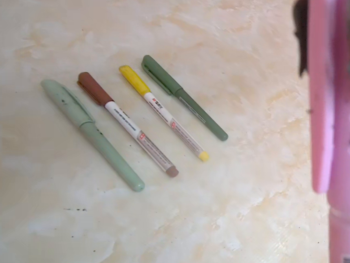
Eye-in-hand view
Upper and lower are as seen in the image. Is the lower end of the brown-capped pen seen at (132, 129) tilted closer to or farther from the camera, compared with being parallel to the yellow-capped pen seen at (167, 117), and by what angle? 0 deg
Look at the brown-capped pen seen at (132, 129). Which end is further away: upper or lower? the upper end
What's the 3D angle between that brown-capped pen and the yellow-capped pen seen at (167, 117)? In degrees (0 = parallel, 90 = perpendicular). 2 deg
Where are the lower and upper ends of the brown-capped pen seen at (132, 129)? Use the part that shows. (176, 175) and (79, 73)
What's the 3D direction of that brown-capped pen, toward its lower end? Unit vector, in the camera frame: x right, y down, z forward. (0.58, 0.67, -0.46)
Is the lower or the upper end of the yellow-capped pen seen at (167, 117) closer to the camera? the lower end
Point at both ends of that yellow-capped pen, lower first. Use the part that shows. (206, 160) and (121, 66)
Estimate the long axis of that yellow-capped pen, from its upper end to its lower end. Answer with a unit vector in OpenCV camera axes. (0.56, 0.68, -0.47)
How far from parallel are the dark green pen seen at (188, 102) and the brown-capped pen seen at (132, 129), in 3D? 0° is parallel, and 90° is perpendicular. 4 deg
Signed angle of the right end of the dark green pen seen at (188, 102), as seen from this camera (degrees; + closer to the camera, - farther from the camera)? 28
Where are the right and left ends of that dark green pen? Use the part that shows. (227, 138) and (141, 58)
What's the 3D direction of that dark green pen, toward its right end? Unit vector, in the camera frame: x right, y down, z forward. (0.63, 0.65, -0.42)
